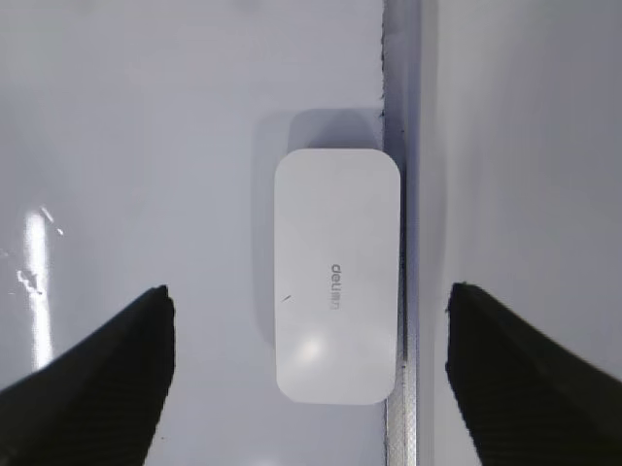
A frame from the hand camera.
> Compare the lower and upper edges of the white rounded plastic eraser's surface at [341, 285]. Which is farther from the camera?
the lower edge
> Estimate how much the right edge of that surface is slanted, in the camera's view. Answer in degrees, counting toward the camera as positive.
0
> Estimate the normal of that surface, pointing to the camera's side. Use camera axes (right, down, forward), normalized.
[-0.06, 0.22, -0.97]
